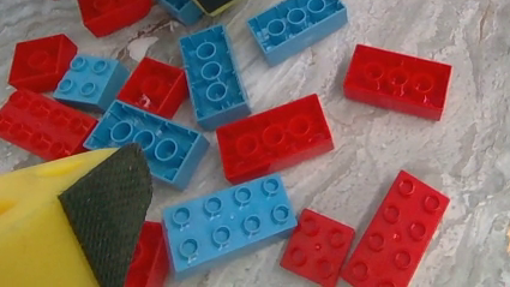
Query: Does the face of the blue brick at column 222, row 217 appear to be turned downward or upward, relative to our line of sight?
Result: upward
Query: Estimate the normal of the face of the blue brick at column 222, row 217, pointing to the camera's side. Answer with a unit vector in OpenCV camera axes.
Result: [0.15, -0.43, -0.89]
